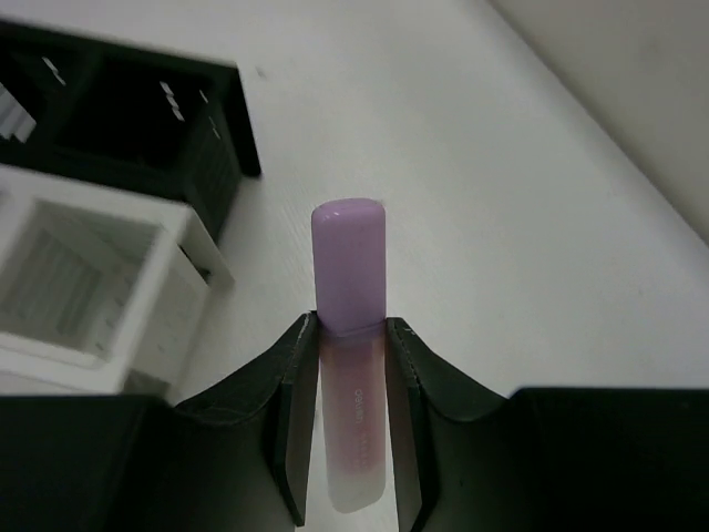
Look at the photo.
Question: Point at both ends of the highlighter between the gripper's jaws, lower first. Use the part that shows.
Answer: (x=356, y=512) and (x=353, y=198)

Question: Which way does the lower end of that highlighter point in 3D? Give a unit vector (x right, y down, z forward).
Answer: x=0.01, y=0.95, z=0.32

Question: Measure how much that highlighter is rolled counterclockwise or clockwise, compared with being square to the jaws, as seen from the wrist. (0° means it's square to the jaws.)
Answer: 0°

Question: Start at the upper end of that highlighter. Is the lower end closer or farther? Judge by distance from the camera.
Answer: farther

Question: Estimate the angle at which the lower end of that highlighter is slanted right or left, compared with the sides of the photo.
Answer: 0°

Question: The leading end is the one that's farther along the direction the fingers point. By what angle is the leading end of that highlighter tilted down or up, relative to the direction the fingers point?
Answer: up by 59°

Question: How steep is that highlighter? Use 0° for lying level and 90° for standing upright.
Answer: 39°

